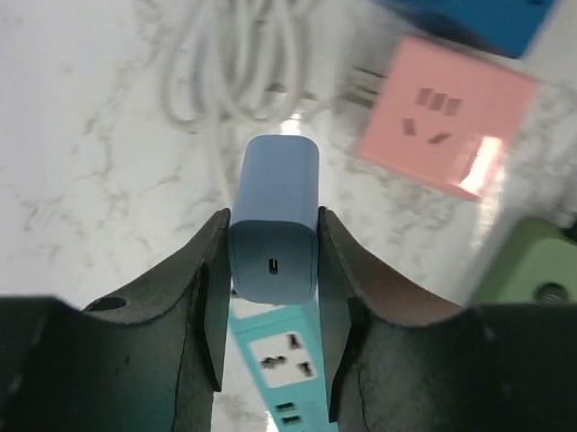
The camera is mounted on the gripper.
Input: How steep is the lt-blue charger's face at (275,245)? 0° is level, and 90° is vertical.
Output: 22°.
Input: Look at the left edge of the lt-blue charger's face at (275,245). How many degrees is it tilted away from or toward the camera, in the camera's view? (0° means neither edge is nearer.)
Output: 4° away.
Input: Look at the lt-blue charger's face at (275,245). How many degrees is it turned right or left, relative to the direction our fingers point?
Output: 2° left.
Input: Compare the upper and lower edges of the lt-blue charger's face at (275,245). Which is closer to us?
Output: Upper.
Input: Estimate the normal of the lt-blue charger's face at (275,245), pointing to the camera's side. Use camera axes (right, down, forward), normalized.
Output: [-0.02, 0.62, -0.78]
